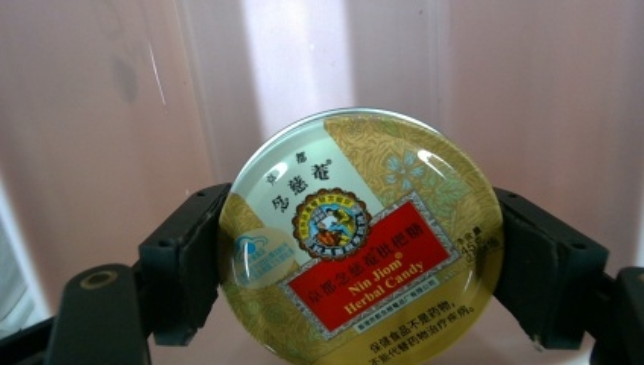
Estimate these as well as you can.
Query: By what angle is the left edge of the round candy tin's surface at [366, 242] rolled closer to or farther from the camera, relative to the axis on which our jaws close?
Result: Farther by 3°.
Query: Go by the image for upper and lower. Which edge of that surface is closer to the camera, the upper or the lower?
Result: Upper.
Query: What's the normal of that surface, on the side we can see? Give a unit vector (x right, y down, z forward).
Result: x=-0.05, y=0.24, z=-0.97
